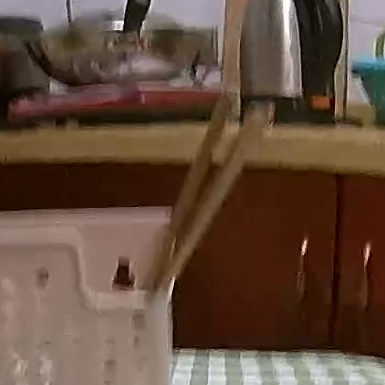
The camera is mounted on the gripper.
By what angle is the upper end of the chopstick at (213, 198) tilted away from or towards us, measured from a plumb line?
towards us by 23°

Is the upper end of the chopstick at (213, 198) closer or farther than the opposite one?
closer

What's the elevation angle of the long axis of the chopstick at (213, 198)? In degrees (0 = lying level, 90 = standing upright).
56°

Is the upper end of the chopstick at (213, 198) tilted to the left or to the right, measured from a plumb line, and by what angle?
to the right by 28°

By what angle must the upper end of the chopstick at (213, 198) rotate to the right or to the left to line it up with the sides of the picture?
turn it to the left by 30°

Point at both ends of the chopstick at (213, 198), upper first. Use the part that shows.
(266, 105) and (159, 292)

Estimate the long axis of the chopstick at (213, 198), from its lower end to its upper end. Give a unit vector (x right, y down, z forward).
[0.42, -0.78, -0.46]

